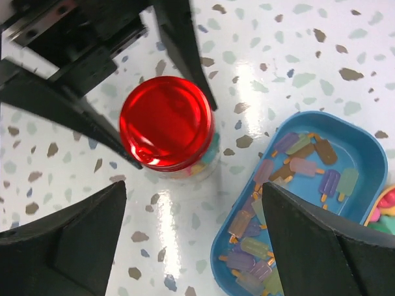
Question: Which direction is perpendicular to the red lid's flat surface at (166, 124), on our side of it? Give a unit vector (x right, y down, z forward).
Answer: [-0.12, -0.20, -0.97]

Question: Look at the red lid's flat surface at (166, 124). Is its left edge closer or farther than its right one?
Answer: Farther

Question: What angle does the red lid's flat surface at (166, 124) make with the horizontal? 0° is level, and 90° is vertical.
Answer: 2°

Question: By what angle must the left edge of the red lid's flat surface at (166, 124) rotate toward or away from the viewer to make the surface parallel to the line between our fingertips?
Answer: Turn it toward the viewer by 7°

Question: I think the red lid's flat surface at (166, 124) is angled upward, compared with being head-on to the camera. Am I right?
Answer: Yep

